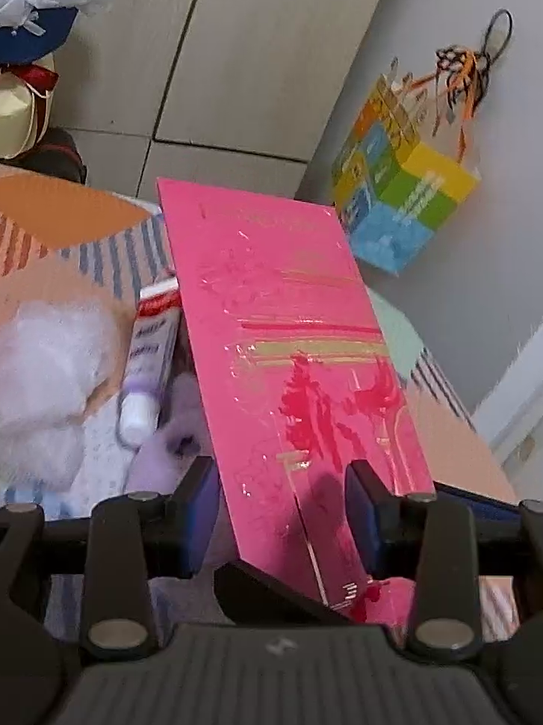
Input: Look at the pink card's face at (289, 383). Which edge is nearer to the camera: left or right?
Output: the left edge
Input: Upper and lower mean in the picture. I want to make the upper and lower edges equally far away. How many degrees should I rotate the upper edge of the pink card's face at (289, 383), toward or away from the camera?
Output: turn it 27° toward the camera
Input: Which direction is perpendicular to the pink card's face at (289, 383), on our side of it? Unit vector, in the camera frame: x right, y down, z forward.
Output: x=0.41, y=-0.44, z=-0.80
